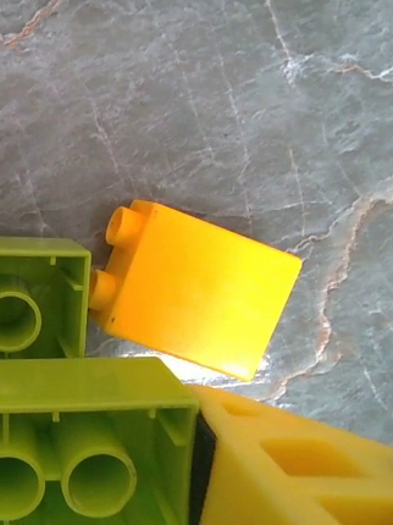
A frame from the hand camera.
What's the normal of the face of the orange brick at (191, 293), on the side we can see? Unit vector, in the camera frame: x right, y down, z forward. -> (0.44, 0.18, -0.88)
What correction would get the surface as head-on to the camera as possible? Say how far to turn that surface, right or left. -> Turn it 26° left.
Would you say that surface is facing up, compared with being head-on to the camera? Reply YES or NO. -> NO
